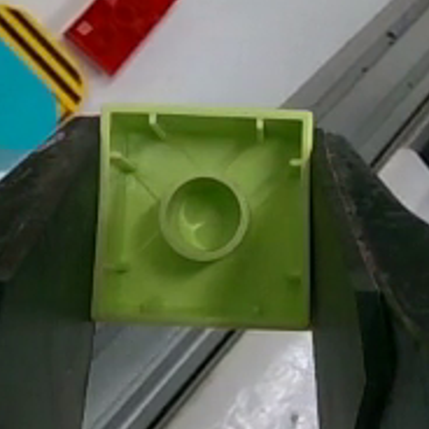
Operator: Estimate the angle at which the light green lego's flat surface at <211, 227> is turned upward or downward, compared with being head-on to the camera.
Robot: upward by 5 degrees
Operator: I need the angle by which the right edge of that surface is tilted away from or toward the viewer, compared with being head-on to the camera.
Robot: away from the viewer by 1 degree
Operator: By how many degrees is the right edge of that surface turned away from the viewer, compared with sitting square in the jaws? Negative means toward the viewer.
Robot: 3
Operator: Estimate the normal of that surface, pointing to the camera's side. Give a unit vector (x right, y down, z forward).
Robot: x=0.02, y=-0.09, z=-1.00
